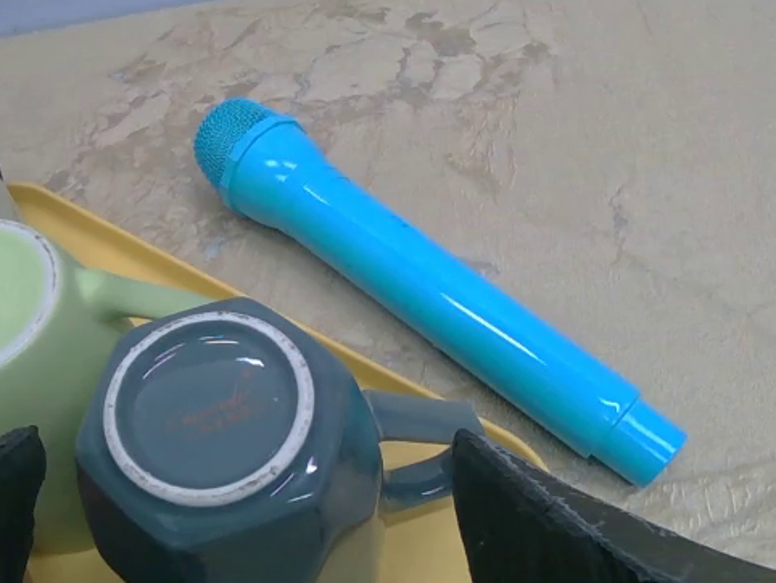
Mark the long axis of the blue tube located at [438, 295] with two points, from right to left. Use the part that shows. [663, 468] and [233, 138]
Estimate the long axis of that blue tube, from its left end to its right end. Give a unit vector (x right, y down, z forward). [0.74, 0.59, -0.31]
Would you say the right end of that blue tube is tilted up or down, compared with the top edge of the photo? Down
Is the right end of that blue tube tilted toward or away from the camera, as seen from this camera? Toward
